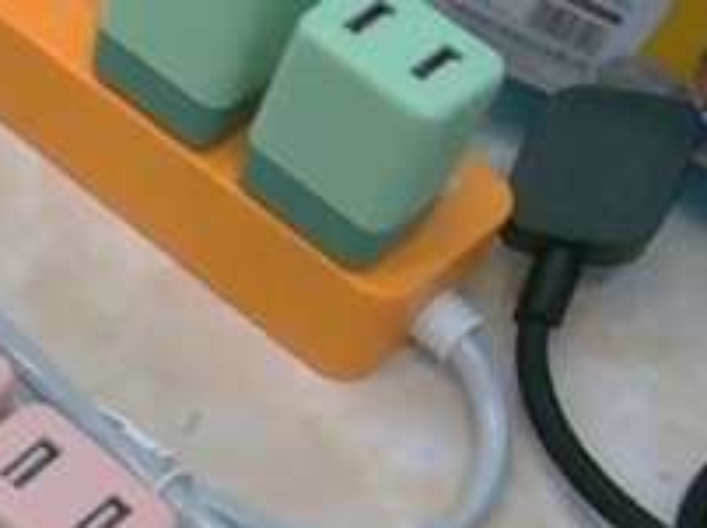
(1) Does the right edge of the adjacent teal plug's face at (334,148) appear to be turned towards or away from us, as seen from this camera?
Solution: Towards us
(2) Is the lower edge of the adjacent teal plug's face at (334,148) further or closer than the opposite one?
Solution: Further
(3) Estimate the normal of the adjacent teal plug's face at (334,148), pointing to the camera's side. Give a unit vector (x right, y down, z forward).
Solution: (-0.58, 0.45, -0.68)
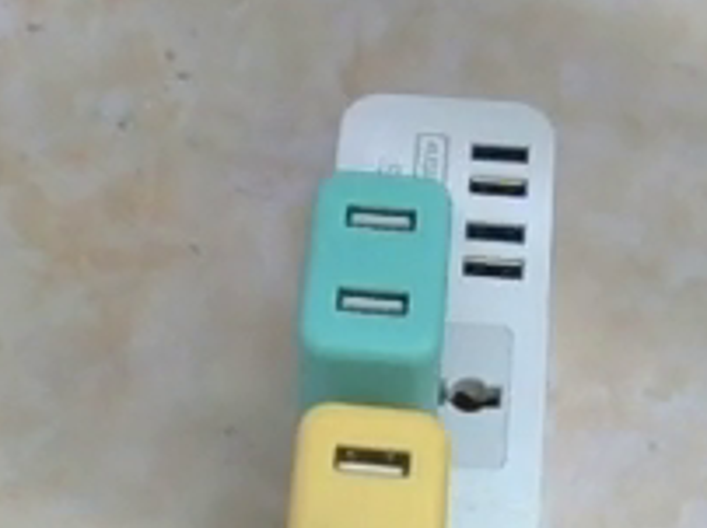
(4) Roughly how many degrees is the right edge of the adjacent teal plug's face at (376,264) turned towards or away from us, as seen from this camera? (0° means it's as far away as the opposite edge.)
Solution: 0°
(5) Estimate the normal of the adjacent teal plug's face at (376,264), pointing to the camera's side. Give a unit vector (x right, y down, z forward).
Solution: (-0.01, -0.57, -0.82)
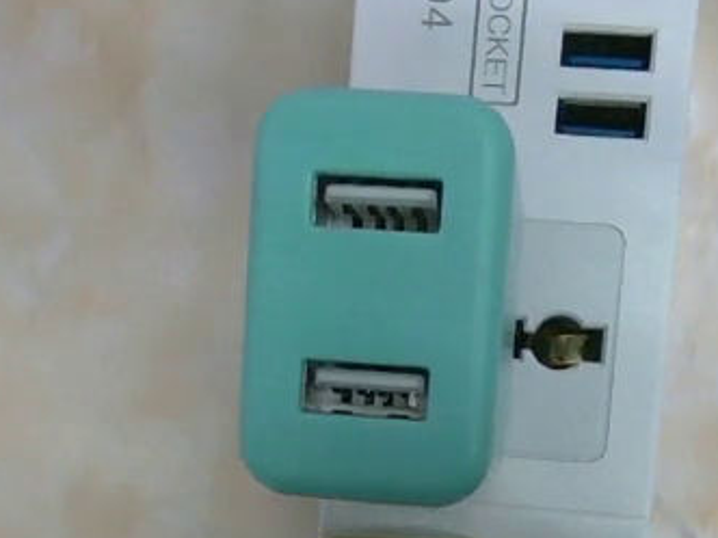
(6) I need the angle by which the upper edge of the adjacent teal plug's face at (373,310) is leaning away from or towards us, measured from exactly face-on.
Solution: Away from us by 5°
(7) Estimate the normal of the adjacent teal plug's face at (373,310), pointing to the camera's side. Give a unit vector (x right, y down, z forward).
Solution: (-0.17, -0.13, -0.98)
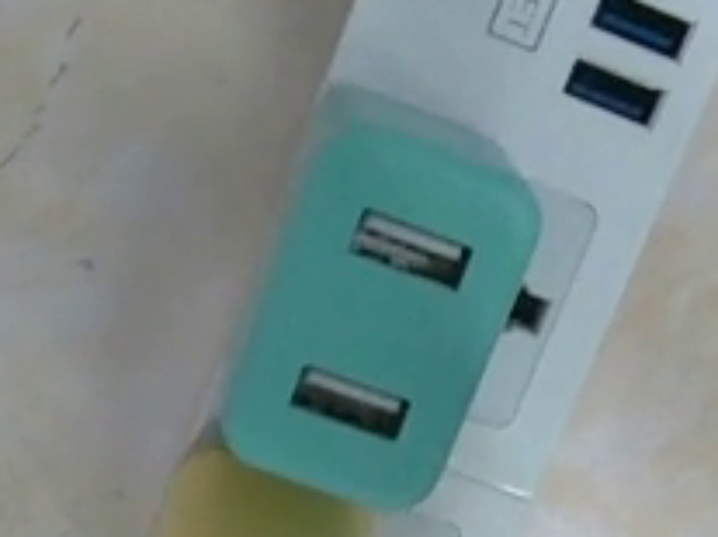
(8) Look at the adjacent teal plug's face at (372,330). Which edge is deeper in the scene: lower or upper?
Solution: The lower edge
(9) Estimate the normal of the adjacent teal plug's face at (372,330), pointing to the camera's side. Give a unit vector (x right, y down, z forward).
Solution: (0.02, 0.18, -0.98)
